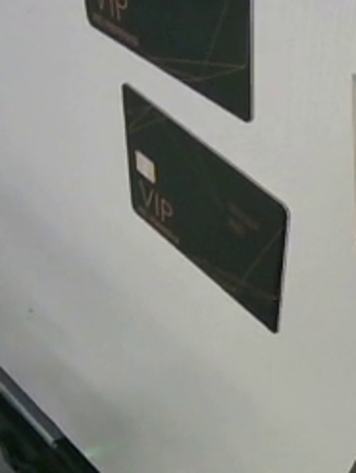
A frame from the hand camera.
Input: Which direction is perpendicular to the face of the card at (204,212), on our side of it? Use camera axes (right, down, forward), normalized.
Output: x=-0.82, y=0.36, z=-0.44
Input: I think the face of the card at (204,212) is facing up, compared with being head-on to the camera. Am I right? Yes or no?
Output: no
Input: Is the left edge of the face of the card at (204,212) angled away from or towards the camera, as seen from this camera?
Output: away from the camera
